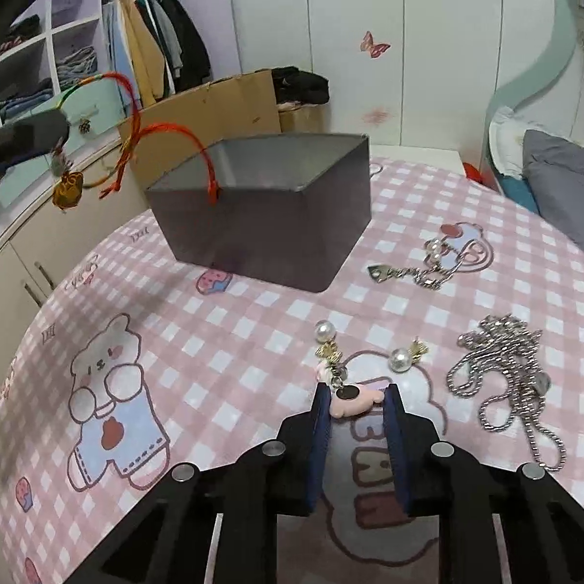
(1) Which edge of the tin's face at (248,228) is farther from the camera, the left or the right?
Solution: Left
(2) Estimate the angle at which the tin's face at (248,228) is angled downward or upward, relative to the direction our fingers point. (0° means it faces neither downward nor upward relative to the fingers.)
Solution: Down by 36°
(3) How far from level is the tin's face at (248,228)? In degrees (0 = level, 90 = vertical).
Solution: 89°
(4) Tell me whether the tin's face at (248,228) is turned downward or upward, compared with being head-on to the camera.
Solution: Down
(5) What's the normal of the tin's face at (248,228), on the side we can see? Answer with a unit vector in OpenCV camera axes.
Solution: (-0.48, 0.67, -0.57)
